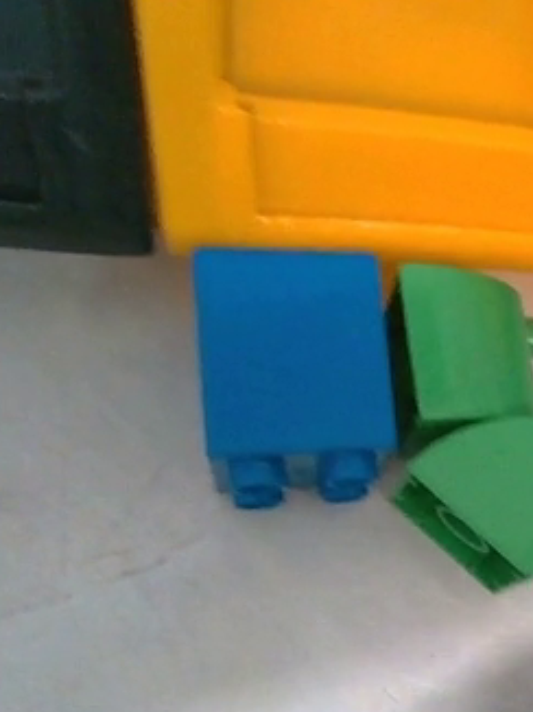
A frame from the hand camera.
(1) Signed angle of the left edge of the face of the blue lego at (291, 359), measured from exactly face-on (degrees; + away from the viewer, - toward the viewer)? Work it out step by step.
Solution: Normal (right, down, forward): x=-0.01, y=-0.33, z=-0.94
Result: -1
